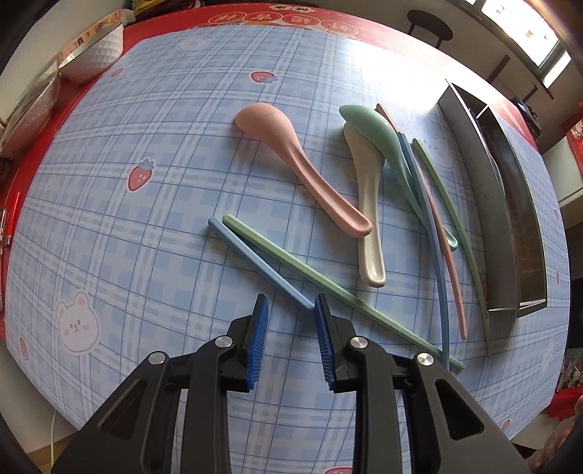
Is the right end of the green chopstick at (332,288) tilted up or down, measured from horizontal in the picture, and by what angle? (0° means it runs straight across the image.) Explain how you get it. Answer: Ends: right (442,355); left (223,216)
Result: 32 degrees down
